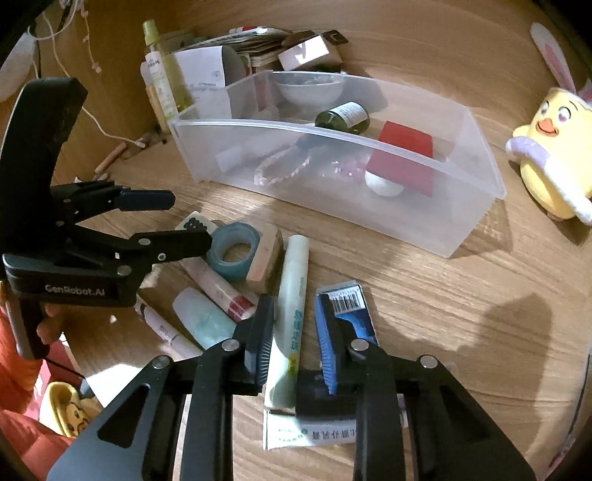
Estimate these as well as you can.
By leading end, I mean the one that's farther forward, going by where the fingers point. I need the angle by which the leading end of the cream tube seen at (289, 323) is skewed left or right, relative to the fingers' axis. right by 7°
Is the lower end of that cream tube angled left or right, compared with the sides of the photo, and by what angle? left by 7°
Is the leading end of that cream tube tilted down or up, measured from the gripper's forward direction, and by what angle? up by 36°
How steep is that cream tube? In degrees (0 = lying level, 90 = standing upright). 4°
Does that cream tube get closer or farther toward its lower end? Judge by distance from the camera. closer
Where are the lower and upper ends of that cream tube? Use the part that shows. (278, 409) and (299, 235)
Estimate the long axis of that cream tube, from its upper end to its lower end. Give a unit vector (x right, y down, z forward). [-0.09, 0.76, -0.64]
